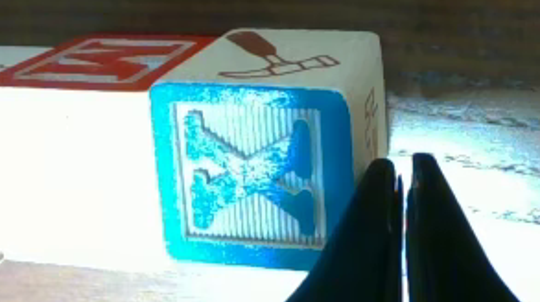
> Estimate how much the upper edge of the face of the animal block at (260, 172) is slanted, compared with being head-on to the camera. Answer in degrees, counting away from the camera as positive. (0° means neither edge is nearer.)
-28
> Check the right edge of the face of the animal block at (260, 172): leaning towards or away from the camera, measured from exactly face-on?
Towards the camera
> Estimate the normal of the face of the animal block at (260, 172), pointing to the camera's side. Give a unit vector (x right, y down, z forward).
[-0.30, 0.42, -0.85]
